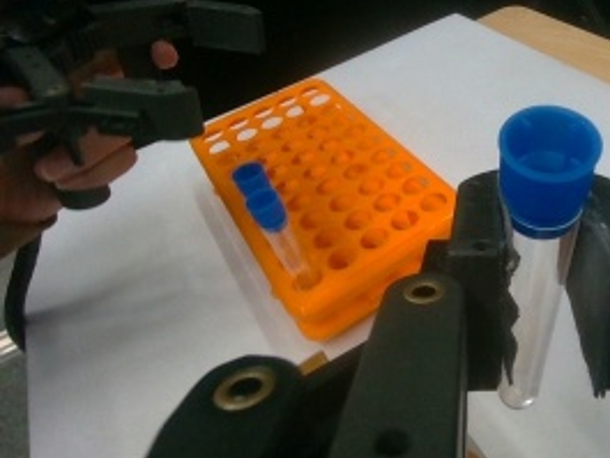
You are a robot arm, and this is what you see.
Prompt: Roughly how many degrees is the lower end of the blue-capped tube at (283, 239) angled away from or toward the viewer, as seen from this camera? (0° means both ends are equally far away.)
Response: 44° away.

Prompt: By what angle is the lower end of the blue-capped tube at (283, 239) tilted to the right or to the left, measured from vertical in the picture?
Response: 28° right.

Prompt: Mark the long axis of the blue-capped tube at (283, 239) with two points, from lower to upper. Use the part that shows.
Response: (309, 288) and (256, 190)

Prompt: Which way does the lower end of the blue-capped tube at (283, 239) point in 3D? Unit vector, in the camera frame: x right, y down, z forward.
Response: [0.30, 0.65, 0.69]

